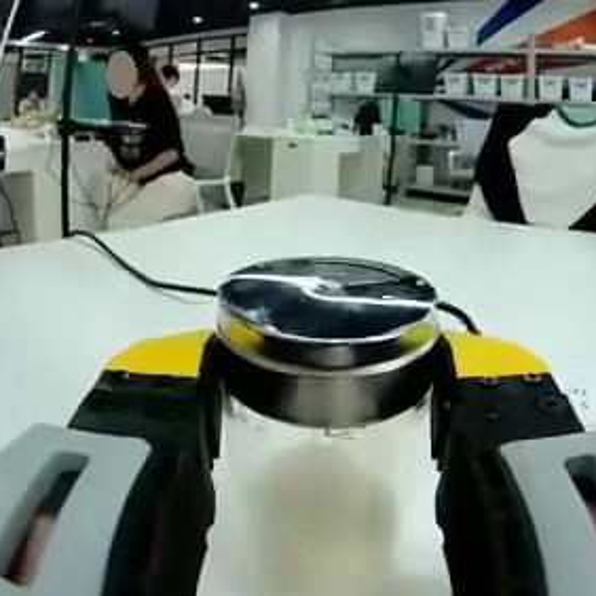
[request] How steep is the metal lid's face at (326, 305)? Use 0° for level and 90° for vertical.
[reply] 4°
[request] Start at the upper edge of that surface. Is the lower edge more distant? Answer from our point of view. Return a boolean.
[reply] false
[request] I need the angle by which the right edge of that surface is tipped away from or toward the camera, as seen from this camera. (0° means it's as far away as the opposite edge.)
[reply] 4° away from the camera
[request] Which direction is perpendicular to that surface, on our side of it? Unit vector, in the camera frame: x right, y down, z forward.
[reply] x=0.02, y=-0.89, z=-0.46
